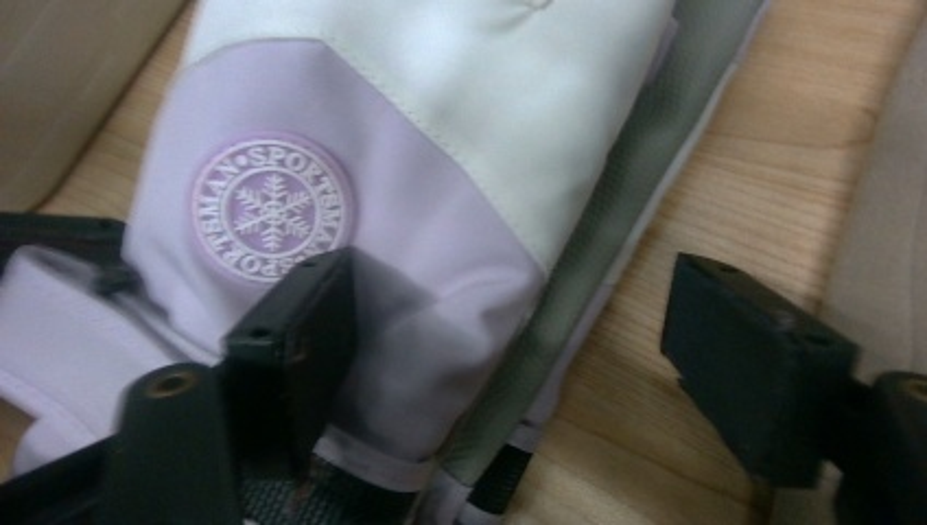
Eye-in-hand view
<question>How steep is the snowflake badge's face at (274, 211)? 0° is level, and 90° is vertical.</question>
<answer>32°</answer>
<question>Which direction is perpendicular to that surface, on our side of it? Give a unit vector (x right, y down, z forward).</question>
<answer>x=-0.01, y=0.17, z=-0.99</answer>
